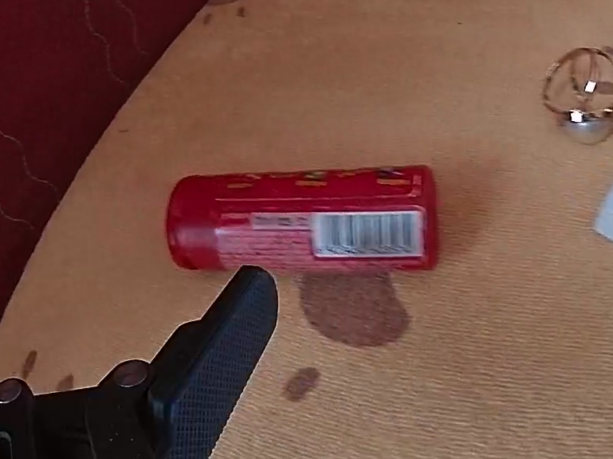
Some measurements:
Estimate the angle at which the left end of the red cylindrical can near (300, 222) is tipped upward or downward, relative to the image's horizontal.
Downward by 1 degree
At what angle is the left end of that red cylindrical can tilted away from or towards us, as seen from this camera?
Away from us by 20 degrees
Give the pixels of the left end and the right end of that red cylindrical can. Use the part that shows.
(166, 221) and (436, 218)
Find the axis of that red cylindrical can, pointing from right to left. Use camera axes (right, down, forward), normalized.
(-0.95, 0.02, 0.31)
